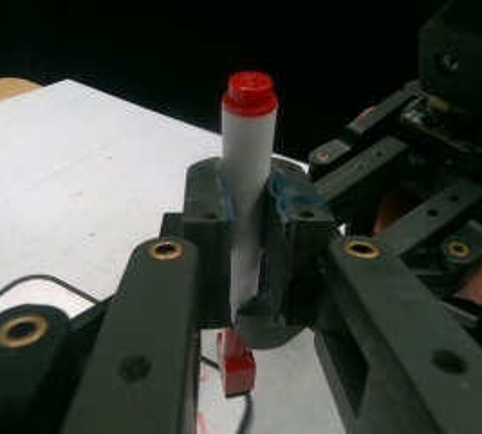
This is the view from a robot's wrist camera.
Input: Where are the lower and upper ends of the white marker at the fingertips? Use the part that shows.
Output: [244, 317] and [251, 71]
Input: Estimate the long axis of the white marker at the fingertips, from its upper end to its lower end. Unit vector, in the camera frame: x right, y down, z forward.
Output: x=-0.02, y=0.88, z=0.48
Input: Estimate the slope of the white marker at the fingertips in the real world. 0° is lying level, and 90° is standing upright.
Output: 76 degrees
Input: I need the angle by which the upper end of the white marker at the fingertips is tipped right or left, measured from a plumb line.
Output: left by 13 degrees
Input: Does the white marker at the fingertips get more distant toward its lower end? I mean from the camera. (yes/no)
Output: yes
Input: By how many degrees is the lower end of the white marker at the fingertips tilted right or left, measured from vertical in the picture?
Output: left by 2 degrees
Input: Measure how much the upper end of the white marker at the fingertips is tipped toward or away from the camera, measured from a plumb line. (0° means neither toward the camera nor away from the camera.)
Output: away from the camera by 3 degrees
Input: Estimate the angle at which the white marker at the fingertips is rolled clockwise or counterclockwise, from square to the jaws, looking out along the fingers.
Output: 0 degrees
